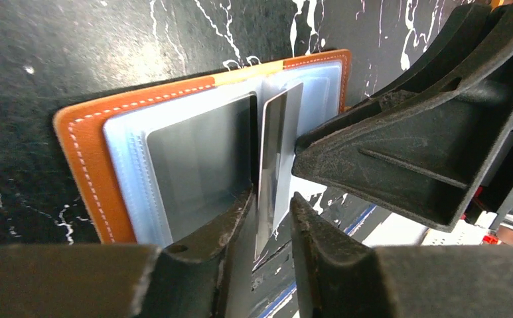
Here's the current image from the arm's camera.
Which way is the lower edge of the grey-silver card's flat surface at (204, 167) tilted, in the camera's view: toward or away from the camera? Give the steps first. Normal (right, down, forward): (0.72, 0.36, -0.60)
Result: Away from the camera.
